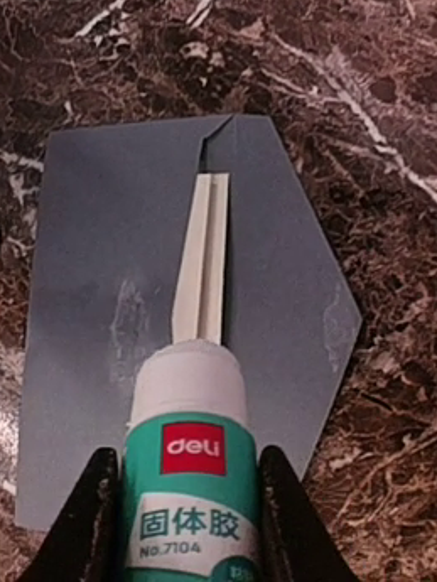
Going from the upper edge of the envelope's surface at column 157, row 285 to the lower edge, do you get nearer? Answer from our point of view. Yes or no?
yes
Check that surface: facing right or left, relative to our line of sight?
left
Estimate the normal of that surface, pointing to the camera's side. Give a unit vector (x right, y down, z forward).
[-0.15, -0.21, -0.97]
